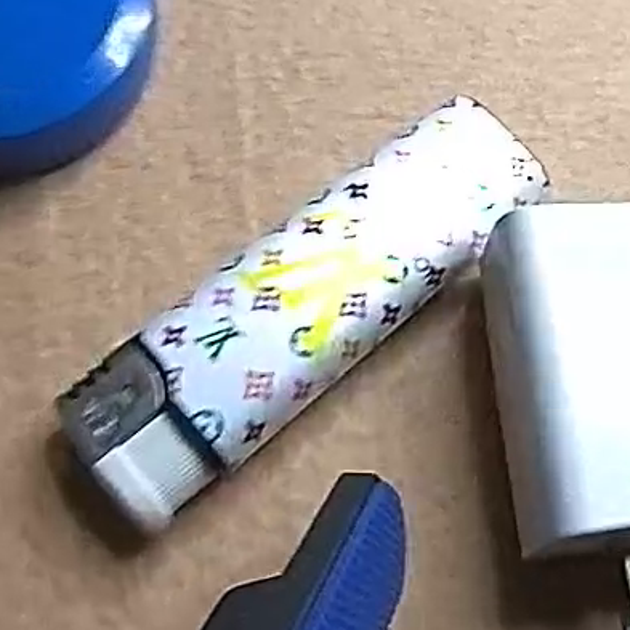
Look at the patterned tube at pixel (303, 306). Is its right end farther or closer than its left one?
Farther.
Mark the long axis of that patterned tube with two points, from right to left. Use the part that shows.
(515, 133) and (99, 484)
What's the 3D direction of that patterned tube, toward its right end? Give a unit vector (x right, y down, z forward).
(0.73, -0.61, 0.29)
